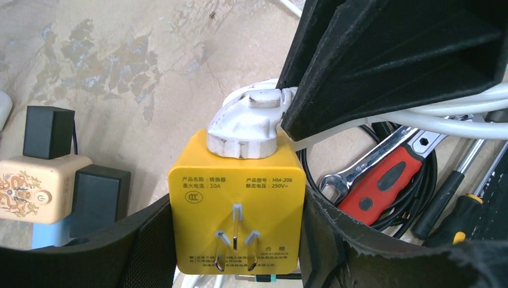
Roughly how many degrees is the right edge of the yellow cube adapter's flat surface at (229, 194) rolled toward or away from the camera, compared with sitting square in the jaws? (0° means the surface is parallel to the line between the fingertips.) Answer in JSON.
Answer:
{"direction": "away", "degrees": 2}
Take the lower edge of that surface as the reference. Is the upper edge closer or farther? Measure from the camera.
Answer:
closer
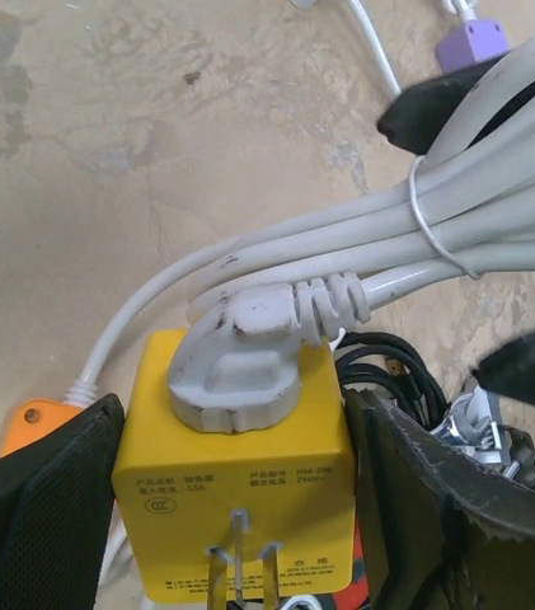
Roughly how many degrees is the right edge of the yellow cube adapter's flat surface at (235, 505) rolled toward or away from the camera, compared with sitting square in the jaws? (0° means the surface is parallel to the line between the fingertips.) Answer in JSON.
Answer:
{"direction": "away", "degrees": 4}
